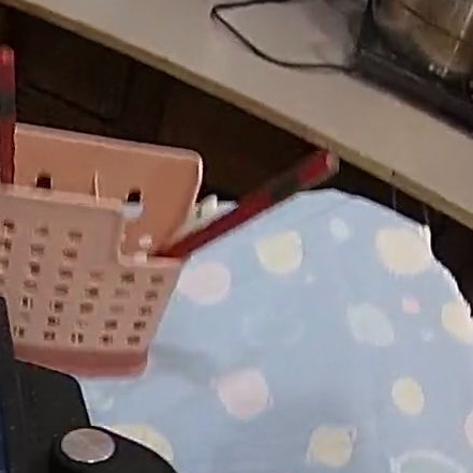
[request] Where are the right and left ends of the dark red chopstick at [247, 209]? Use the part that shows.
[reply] [336, 155] and [156, 260]
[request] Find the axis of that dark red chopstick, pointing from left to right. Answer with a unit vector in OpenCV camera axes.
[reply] (0.73, -0.38, -0.57)
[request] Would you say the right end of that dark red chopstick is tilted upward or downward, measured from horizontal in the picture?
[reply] Up.
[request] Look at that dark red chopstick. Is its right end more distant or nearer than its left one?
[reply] Nearer.
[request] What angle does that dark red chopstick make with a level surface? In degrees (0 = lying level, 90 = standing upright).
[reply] 61 degrees.
